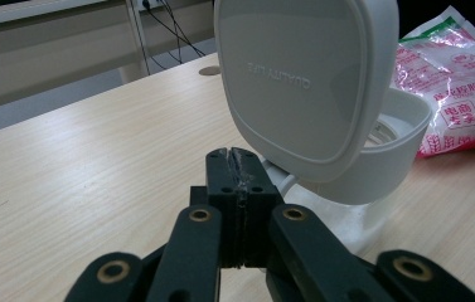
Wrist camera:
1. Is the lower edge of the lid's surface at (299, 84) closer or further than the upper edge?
further
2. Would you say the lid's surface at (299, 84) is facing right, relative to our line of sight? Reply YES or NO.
NO
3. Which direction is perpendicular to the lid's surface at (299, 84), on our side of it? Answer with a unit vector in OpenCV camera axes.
[-0.76, 0.45, -0.48]
